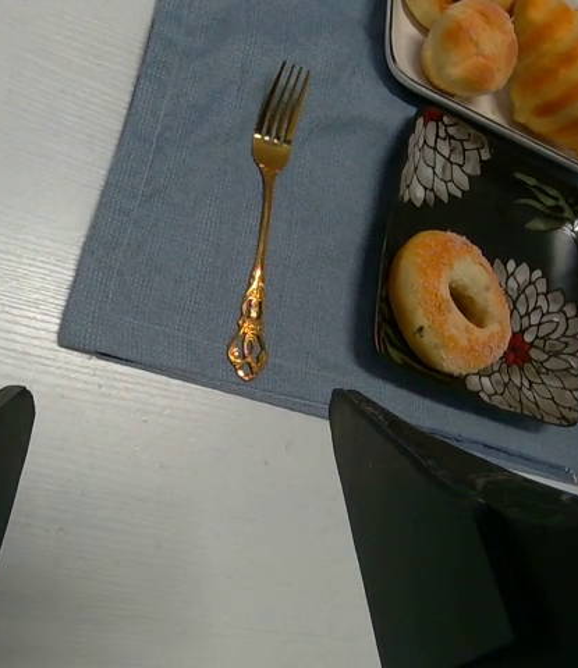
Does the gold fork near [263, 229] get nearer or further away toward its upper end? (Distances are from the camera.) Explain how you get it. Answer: Ends: upper [284, 61]; lower [244, 380]
Axis, lower to upper (right, down, forward): [0.11, -0.98, 0.18]
Result: Further away
